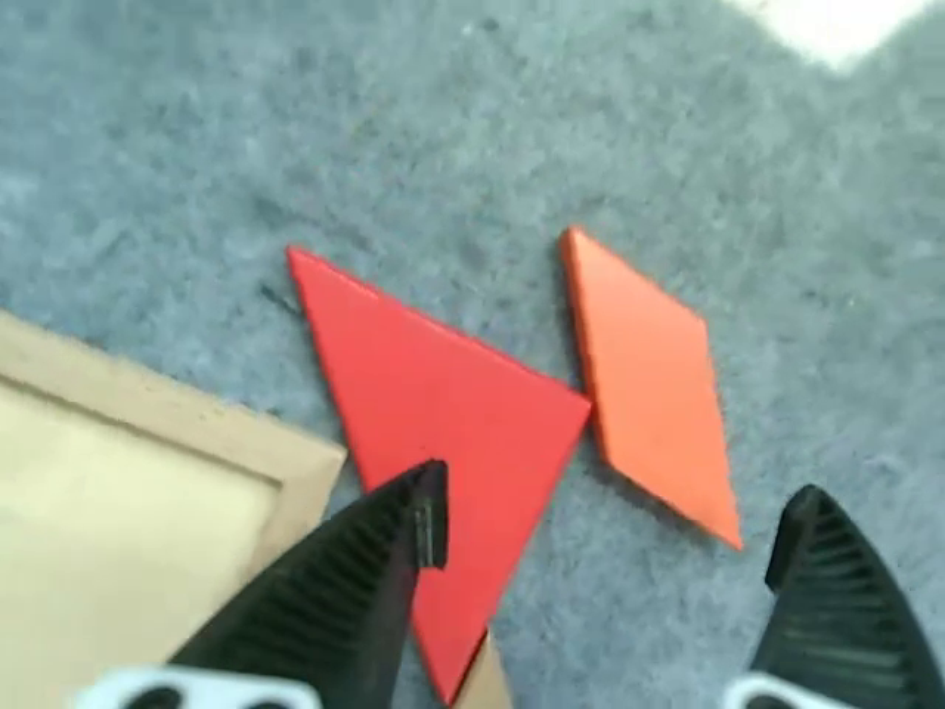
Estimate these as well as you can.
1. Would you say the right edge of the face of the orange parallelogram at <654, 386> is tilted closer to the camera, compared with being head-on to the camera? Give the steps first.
Normal (right, down, forward): [0.12, -0.01, -0.99]
Result: No.
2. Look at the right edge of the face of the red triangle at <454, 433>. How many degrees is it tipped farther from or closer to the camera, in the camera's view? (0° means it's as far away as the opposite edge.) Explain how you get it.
Normal (right, down, forward): [0.05, 0.03, -1.00]
Result: Farther by 1°.
